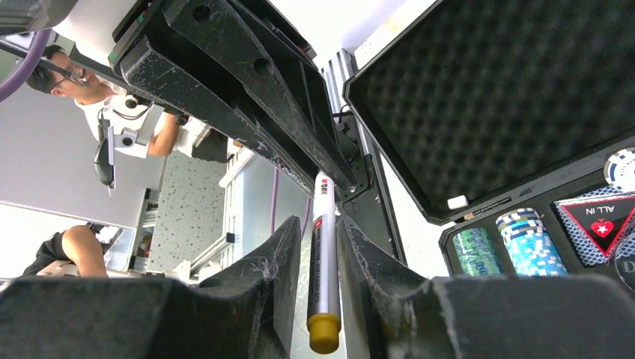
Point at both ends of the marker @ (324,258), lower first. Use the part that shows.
(323,354) and (325,172)

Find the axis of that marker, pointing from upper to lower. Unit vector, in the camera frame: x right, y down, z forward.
(-0.02, 0.48, -0.88)

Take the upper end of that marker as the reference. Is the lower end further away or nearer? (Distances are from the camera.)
Nearer

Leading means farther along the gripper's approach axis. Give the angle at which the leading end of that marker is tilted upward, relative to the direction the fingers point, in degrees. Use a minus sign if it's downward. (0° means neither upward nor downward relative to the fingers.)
-21

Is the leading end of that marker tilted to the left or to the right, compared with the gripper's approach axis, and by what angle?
Right by 1 degree

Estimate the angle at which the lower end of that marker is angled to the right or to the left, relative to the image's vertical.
Left by 1 degree

